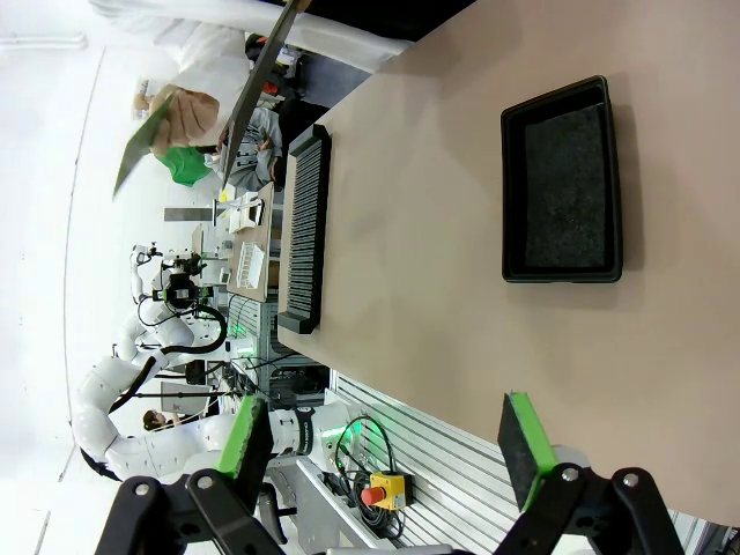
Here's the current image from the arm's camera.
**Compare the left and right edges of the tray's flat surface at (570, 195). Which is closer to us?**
The right edge.

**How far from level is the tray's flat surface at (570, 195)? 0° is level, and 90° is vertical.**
1 degree.

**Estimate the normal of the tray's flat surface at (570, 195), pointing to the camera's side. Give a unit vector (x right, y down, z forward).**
(-0.87, -0.06, -0.49)

